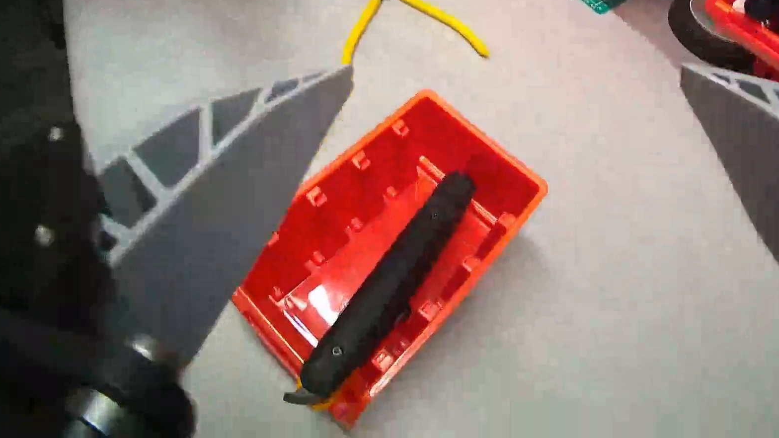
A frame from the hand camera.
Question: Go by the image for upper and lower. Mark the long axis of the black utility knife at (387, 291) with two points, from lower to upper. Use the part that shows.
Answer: (297, 410) and (467, 176)

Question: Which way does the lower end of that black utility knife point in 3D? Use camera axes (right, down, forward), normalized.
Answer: x=-0.53, y=0.63, z=-0.57

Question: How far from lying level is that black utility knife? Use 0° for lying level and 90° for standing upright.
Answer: 16°

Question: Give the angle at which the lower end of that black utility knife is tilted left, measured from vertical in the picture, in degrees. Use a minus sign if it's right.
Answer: 36

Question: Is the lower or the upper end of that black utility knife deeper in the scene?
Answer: upper

